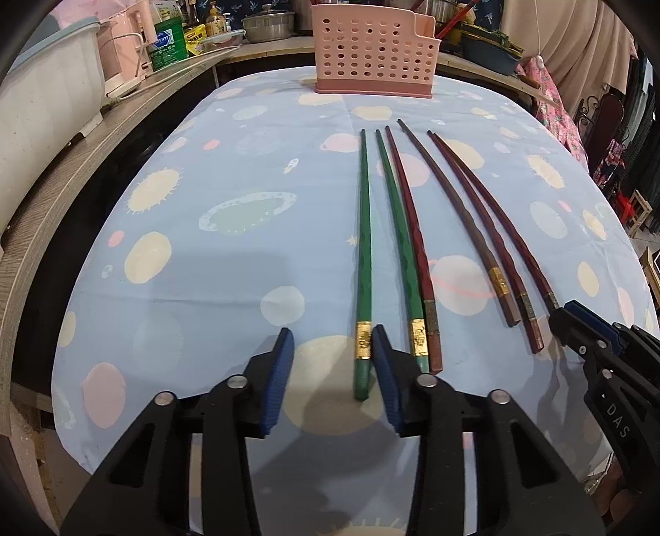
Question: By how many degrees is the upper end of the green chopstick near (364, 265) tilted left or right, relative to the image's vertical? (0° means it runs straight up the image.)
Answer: 0 degrees

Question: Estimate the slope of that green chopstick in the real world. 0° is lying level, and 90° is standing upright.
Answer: 0 degrees

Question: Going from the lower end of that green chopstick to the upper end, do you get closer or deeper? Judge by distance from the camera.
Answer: deeper

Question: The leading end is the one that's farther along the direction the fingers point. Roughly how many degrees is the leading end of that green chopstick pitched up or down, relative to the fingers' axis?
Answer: up by 43 degrees

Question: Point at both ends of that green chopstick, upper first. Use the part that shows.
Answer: (362, 129) and (360, 400)

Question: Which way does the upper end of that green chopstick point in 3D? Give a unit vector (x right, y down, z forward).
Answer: [0.08, -0.85, 0.52]

